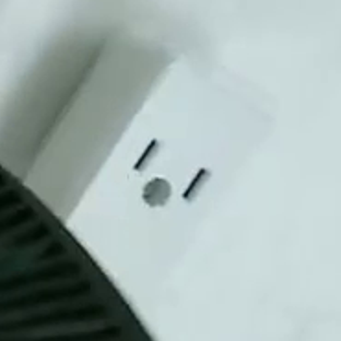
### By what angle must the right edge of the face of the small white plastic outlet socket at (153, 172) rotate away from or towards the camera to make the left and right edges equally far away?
turn it 32° towards the camera

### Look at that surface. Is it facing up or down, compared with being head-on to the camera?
down

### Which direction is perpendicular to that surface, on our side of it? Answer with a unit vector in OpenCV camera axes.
(0.51, 0.32, -0.80)

